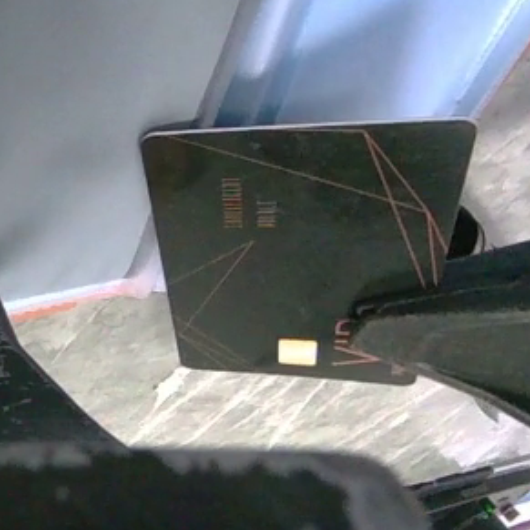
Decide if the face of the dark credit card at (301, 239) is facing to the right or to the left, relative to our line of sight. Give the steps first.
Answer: Normal (right, down, forward): [0.08, 0.73, -0.68]
Result: right
